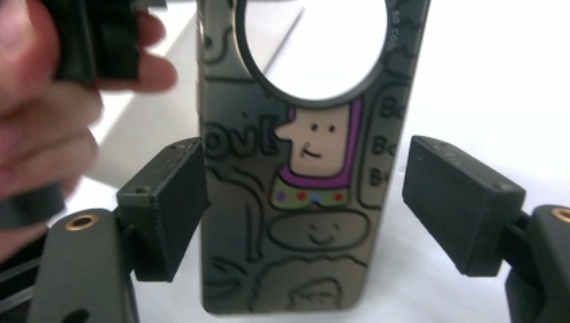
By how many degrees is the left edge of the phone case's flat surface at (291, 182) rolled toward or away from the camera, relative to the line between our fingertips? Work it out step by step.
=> Normal (right, down, forward): [0.08, 0.33, -0.94]
Line between the fingertips: [1.00, 0.01, 0.01]
Result: toward the camera by 4 degrees
